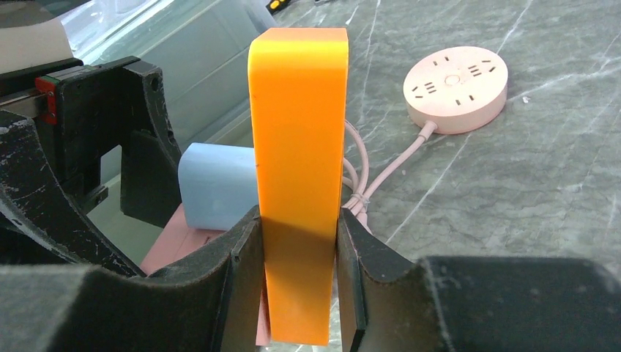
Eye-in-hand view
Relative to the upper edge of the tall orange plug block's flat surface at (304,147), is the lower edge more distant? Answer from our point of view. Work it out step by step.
Normal (right, down, forward): (-0.07, 0.55, -0.83)
Result: yes
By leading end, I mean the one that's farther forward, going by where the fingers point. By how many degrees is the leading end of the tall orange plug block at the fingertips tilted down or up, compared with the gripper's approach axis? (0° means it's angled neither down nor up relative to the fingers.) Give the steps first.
Ends: upper (302,27); lower (296,345)
Axis, lower to upper (right, down, forward): (0.03, -0.85, -0.53)
Fingers: (0.02, -0.77, 0.64)
Result: 72 deg up
